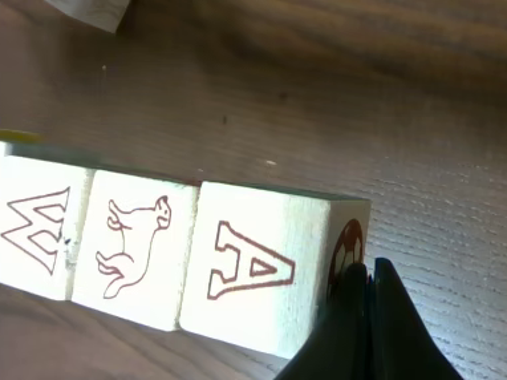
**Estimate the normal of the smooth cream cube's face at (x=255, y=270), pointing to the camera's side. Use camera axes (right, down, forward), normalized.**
(-0.52, -0.01, -0.85)

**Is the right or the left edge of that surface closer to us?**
right

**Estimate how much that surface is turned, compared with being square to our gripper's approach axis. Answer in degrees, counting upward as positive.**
31

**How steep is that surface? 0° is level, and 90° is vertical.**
2 deg

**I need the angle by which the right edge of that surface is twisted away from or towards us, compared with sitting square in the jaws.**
towards by 18 deg

